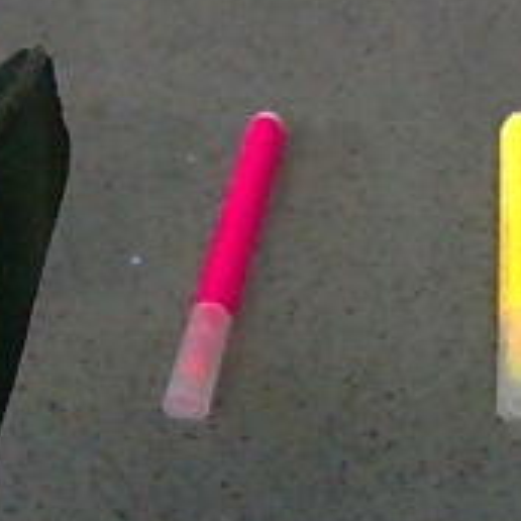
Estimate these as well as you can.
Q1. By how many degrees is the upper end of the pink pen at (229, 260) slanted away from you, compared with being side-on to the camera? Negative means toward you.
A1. 37

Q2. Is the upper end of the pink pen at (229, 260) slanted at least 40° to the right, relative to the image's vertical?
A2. nope

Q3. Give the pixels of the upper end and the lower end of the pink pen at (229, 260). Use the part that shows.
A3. (273, 113) and (181, 419)

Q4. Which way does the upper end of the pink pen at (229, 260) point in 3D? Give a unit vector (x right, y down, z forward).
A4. (0.21, -0.78, 0.59)

